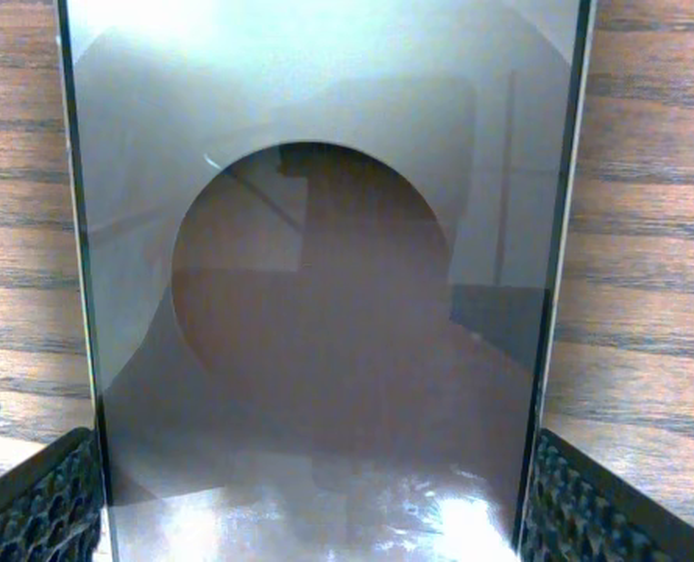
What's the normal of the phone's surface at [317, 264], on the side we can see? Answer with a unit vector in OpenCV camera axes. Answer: x=0.05, y=0.24, z=-0.97
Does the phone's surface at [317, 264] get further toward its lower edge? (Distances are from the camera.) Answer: yes
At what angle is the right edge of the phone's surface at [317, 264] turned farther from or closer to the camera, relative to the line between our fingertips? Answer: 1 degree closer
